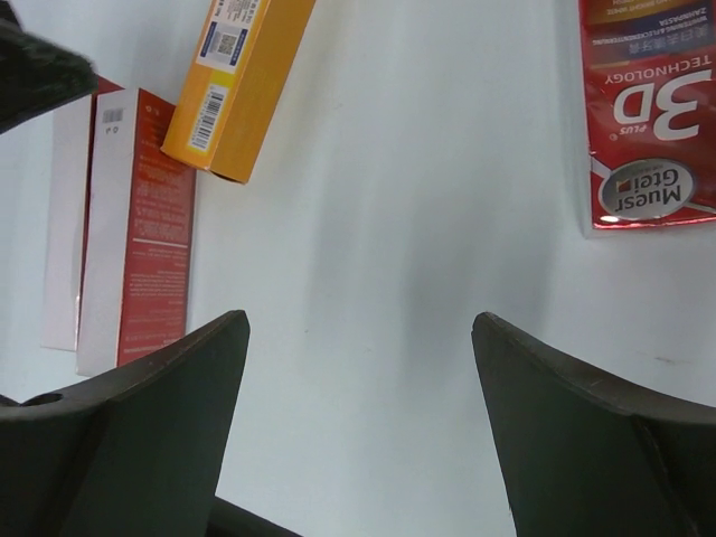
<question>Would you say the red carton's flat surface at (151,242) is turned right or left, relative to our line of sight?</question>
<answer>Right</answer>
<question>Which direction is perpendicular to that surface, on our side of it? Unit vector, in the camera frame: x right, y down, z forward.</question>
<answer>[0.91, 0.03, -0.42]</answer>
